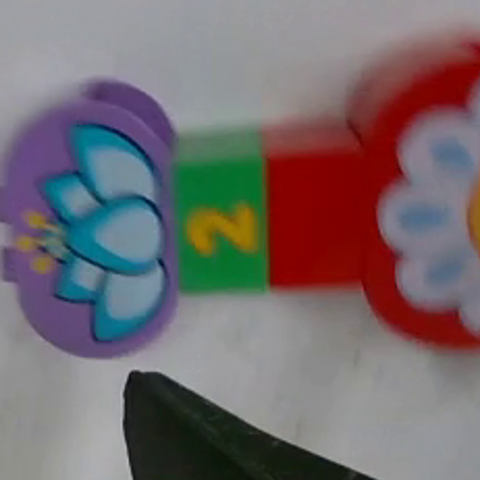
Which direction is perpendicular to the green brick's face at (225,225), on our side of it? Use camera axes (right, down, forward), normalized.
(0.08, 0.31, -0.95)
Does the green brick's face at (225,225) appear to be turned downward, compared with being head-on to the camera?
Yes.
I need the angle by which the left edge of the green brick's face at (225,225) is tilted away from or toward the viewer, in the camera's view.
Toward by 4 degrees.
